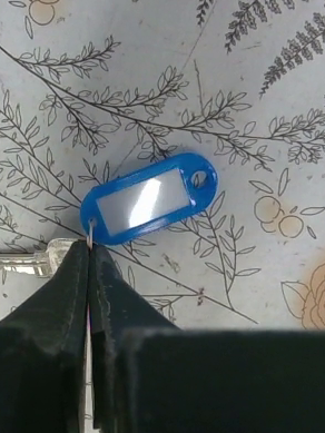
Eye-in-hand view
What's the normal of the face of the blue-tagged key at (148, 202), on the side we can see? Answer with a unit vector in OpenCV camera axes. x=0.06, y=0.25, z=-0.97
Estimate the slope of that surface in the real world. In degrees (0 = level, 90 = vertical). 1°.
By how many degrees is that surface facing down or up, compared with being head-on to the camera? Down by 12°.
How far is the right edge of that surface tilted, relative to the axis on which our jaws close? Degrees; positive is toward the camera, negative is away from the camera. 5
